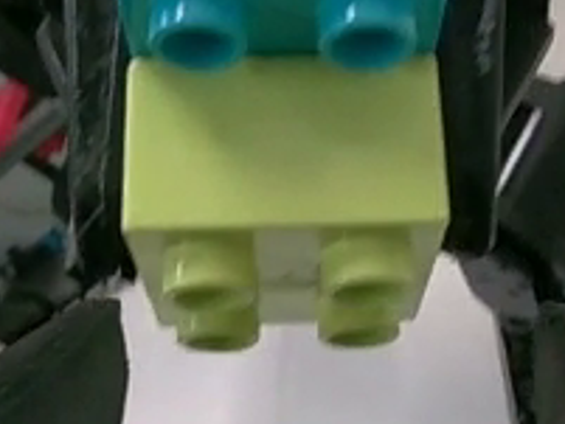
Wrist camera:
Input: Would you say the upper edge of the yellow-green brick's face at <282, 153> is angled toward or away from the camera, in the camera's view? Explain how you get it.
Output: Normal (right, down, forward): (-0.07, -0.32, -0.95)
Result: away
